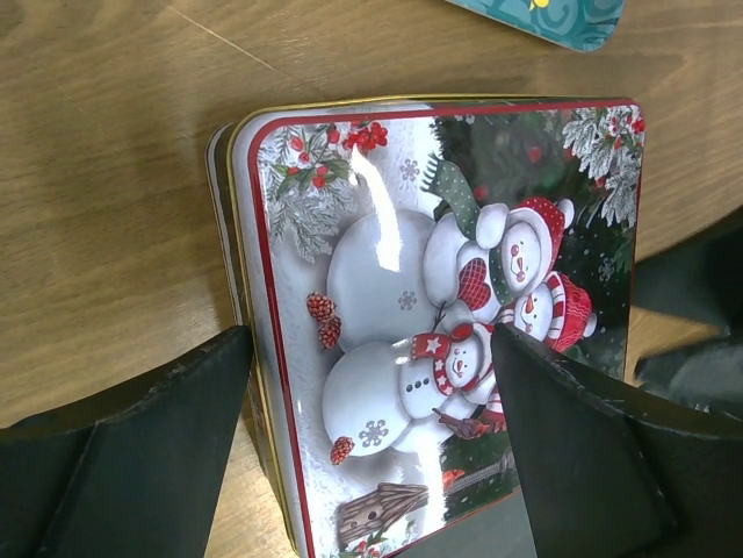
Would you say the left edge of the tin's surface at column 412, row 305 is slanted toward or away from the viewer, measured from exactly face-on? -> toward
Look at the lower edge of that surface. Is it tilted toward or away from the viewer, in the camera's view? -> away
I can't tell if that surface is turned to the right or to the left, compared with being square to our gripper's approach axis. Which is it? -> right
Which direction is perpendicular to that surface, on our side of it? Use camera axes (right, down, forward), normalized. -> (0.47, 0.24, -0.85)
